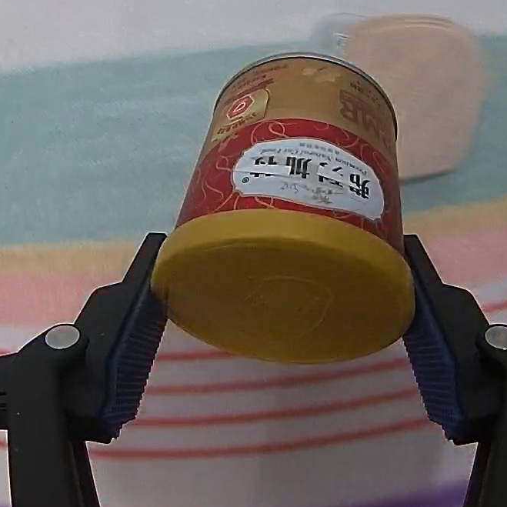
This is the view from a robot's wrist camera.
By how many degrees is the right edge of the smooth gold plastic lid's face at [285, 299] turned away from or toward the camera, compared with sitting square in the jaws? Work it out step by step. Normal (right, down, forward): x=-0.14, y=0.78, z=-0.60
Line between the fingertips: x=1.00, y=0.01, z=-0.04
Result: 6 degrees toward.
